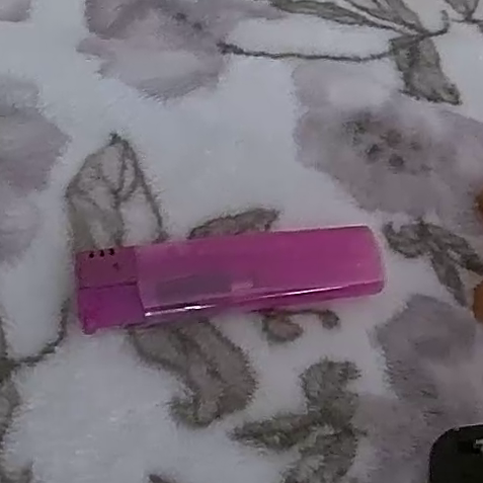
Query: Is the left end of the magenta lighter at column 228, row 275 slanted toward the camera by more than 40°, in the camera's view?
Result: No.
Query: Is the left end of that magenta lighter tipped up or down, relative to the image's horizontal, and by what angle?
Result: 6° down.
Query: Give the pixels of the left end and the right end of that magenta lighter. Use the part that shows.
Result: column 75, row 293 and column 382, row 261
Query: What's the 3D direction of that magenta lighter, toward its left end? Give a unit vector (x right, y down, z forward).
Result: x=-0.94, y=0.09, z=-0.32
